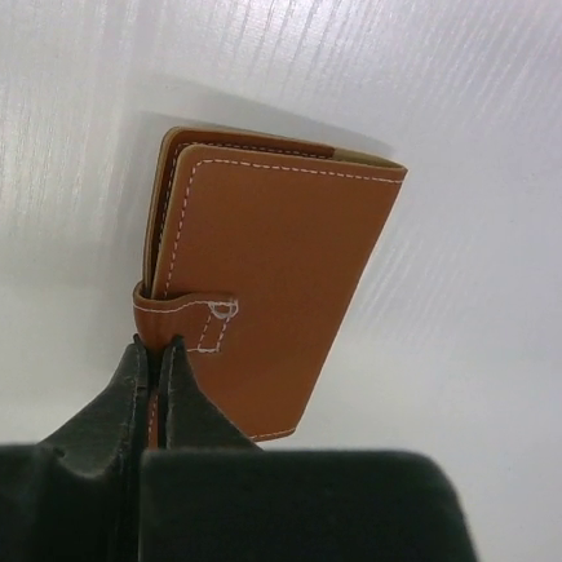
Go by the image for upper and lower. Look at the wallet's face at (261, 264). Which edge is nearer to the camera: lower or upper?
the upper edge
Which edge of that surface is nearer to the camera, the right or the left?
the left edge
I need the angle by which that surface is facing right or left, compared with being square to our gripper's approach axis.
19 degrees right
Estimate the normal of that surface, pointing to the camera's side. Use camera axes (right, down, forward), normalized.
[0.46, 0.46, -0.75]
